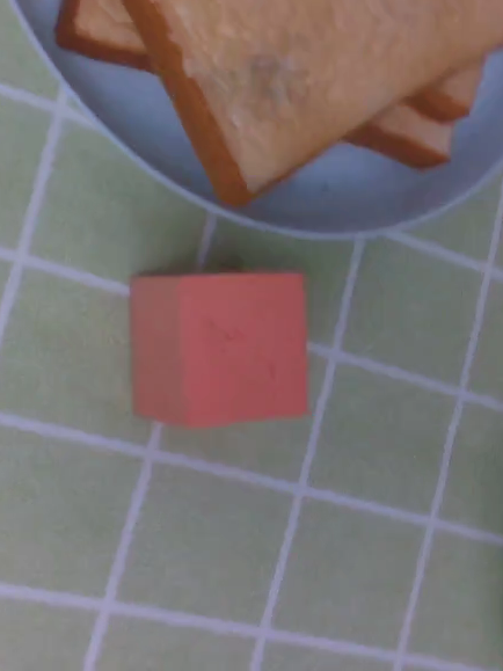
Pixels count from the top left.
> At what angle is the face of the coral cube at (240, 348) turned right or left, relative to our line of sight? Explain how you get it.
Normal (right, down, forward): (0.46, 0.03, -0.89)
Result: Right by 27 degrees
